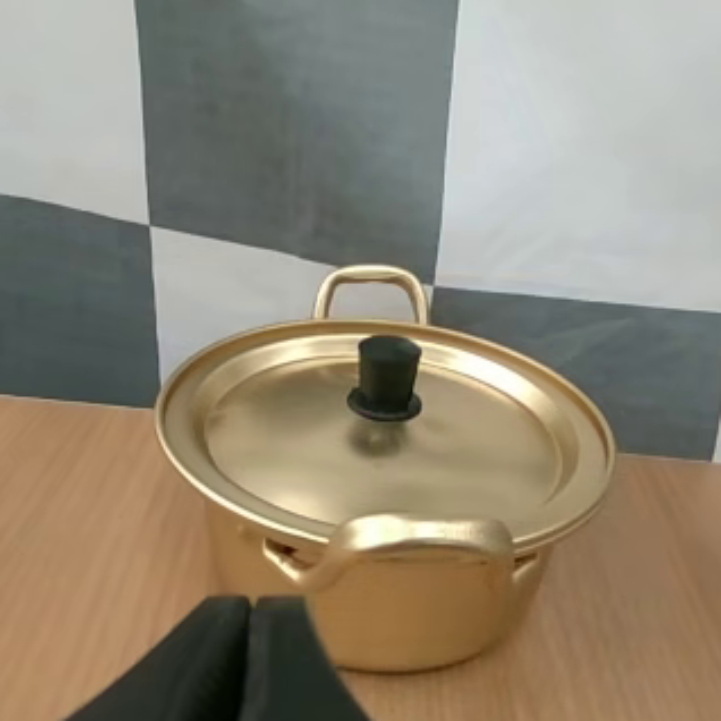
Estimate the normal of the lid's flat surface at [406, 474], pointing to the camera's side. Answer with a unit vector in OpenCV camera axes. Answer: (0.09, -0.91, -0.40)
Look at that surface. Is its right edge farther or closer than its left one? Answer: farther
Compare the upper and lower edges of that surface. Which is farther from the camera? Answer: the upper edge
